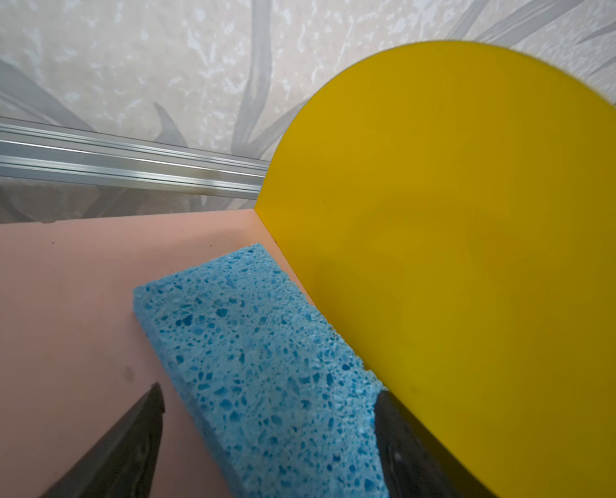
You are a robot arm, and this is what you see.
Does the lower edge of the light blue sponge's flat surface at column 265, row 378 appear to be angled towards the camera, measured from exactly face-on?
yes
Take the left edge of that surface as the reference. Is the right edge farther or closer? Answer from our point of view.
farther
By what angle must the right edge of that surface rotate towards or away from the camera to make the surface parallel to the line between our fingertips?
turn it 18° towards the camera
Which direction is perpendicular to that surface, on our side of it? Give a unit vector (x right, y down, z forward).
x=0.40, y=-0.68, z=-0.61
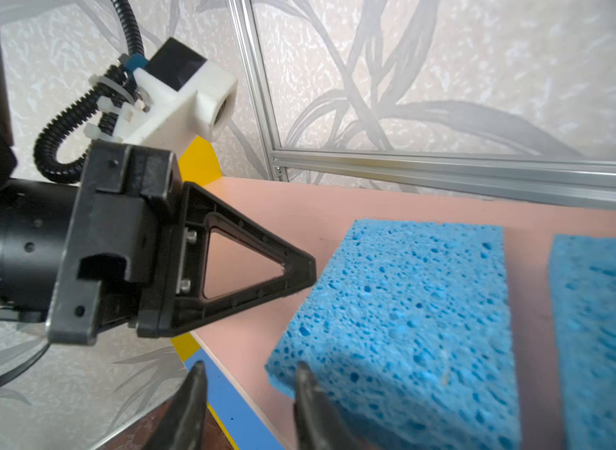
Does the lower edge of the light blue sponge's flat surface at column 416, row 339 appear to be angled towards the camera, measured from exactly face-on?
yes
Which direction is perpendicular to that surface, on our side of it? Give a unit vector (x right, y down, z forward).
x=-0.18, y=-0.87, z=-0.46
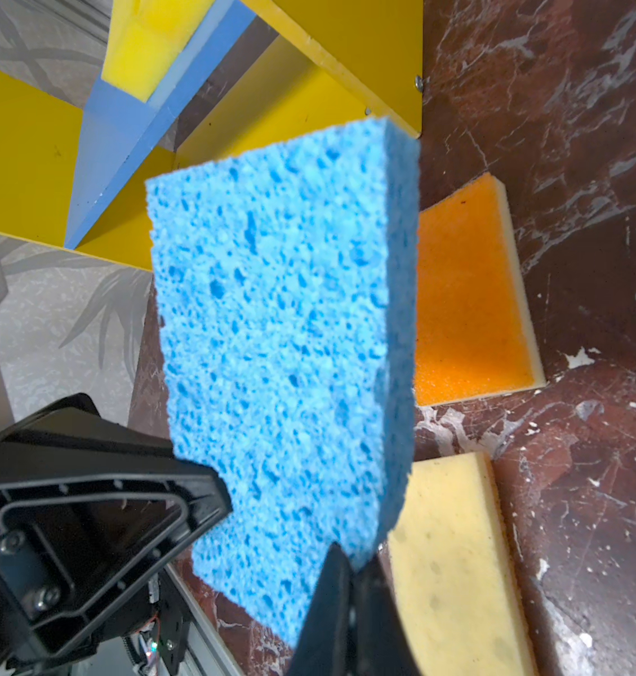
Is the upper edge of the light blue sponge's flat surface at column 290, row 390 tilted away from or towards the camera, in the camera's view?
towards
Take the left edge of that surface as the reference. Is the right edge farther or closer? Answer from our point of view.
closer
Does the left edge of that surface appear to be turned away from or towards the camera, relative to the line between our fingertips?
away
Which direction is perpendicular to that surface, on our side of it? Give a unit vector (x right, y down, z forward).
x=-0.62, y=0.14, z=-0.77
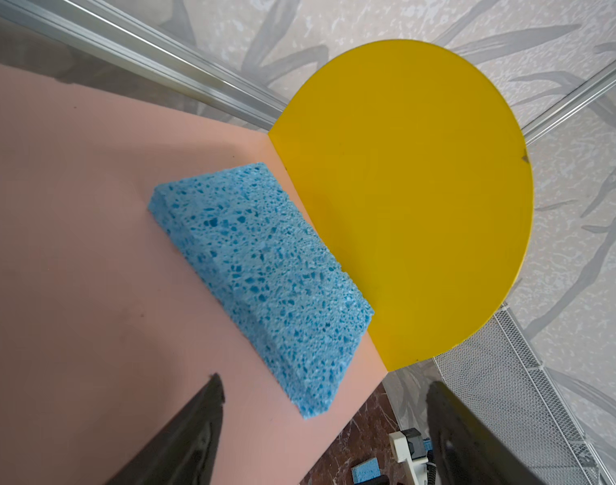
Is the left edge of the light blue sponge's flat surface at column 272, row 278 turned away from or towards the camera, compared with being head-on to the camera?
towards
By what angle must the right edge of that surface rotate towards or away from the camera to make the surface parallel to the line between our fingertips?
turn it 40° towards the camera
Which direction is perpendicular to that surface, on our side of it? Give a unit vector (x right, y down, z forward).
x=0.61, y=-0.50, z=-0.62
